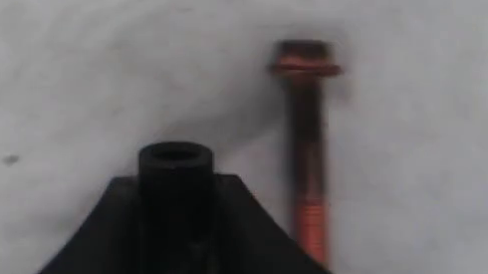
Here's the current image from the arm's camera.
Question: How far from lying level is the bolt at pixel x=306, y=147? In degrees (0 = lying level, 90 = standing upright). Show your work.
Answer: Ends: upper x=302, y=39; lower x=310, y=264
Axis, lower to upper (right, down, forward): (-0.03, -0.99, -0.16)
Up: (0.33, 0.17, -0.93)
Result: 2°.

